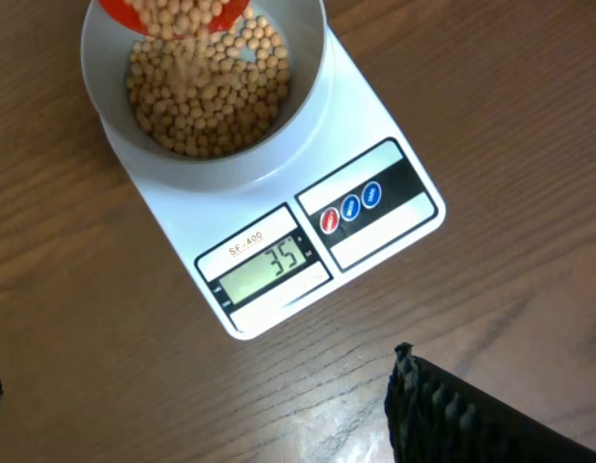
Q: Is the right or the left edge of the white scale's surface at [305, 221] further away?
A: The right edge.
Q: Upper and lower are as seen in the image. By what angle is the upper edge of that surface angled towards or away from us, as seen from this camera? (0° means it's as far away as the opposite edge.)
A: 1 degree towards us.
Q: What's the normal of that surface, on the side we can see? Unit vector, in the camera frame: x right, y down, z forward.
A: [0.15, 0.05, -0.99]
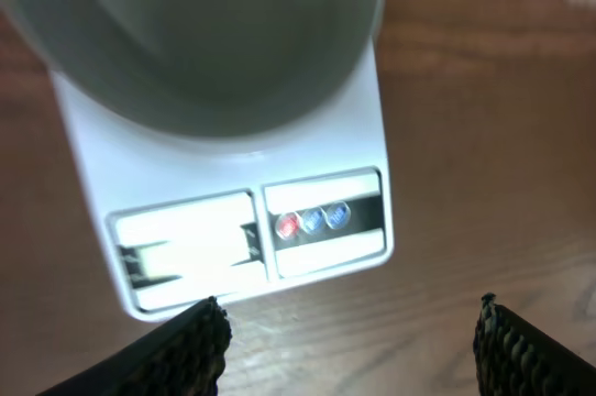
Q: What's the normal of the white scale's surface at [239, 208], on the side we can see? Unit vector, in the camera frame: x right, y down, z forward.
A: [0.18, 0.21, -0.96]
